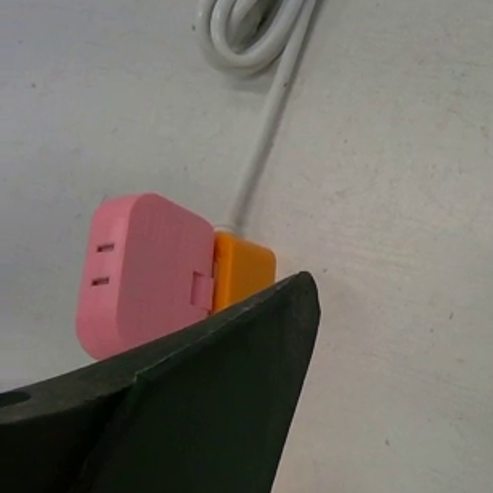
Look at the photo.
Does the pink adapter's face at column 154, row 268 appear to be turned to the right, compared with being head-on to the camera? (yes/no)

yes

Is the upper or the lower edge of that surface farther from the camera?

the upper edge

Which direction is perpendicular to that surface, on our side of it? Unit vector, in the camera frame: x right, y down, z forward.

(0.83, -0.14, -0.54)

